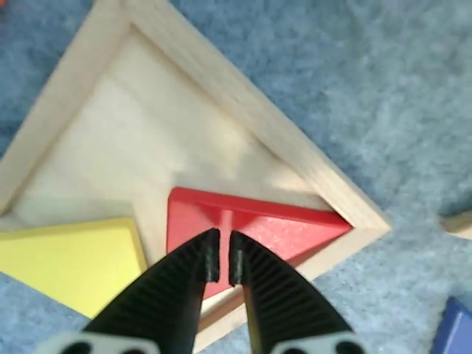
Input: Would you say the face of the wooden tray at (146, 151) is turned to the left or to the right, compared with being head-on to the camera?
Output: left
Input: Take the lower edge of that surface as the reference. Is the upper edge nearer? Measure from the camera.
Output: yes
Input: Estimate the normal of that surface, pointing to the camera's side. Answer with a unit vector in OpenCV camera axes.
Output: (-0.10, 0.46, -0.88)
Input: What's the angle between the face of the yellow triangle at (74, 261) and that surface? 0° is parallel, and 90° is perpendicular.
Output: 2°
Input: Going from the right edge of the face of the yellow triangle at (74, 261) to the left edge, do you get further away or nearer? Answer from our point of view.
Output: further away
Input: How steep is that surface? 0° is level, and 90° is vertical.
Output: 2°
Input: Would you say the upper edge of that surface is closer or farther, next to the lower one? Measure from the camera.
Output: closer
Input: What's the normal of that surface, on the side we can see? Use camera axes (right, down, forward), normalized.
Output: (-0.07, 0.49, -0.87)
